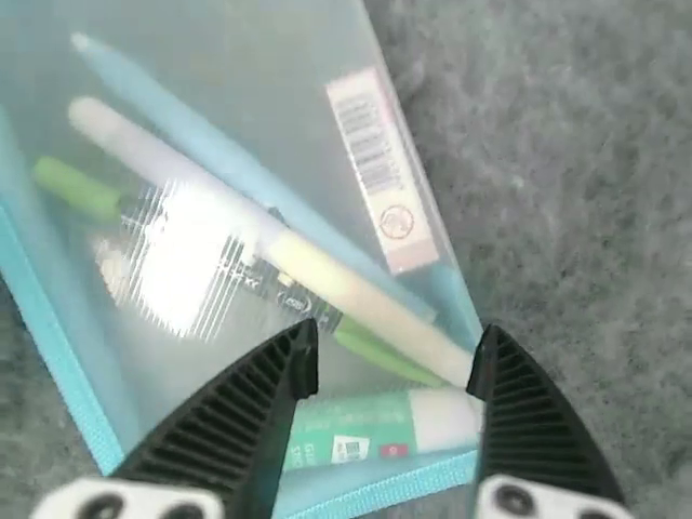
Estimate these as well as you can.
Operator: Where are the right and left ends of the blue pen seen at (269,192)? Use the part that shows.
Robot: (433,319) and (70,38)
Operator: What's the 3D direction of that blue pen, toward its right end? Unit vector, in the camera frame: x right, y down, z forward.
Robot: x=0.79, y=0.61, z=0.08
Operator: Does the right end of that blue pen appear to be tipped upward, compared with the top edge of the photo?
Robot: nope
